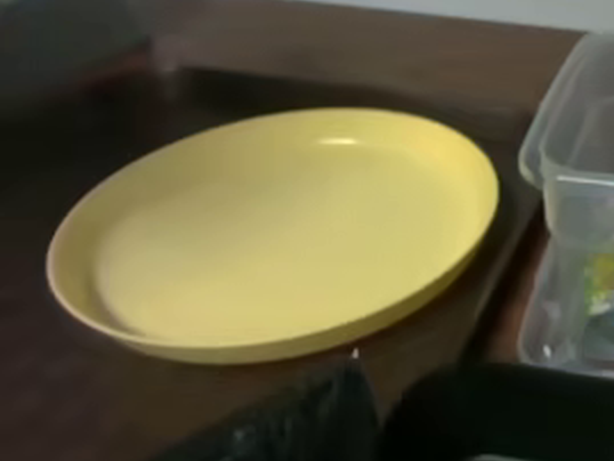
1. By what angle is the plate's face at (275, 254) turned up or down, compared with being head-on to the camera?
52° up
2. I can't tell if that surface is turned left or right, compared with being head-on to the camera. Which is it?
Left
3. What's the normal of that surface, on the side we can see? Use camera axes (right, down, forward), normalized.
[-0.20, -0.79, -0.59]
